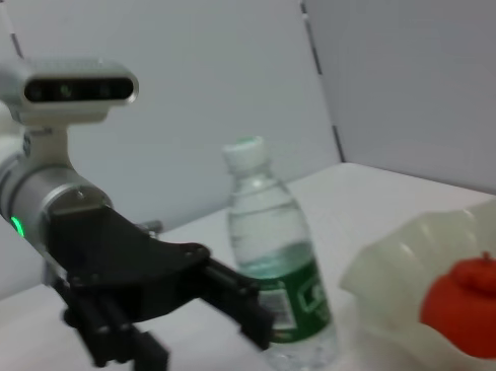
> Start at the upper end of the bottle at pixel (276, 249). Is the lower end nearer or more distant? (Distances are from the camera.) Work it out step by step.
Ends: lower (317, 369); upper (238, 142)
Axis, upper to lower (right, down, forward): [0.32, 0.94, 0.11]
Result: More distant.
